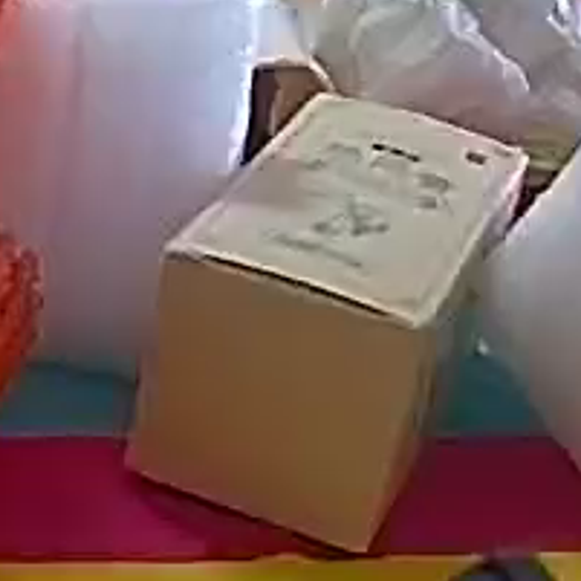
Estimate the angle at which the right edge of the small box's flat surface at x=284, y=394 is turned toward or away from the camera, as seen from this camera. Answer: Toward by 19 degrees.
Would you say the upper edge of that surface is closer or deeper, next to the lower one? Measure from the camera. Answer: Closer.
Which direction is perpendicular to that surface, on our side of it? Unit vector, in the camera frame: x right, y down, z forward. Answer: [-0.30, 0.38, -0.88]
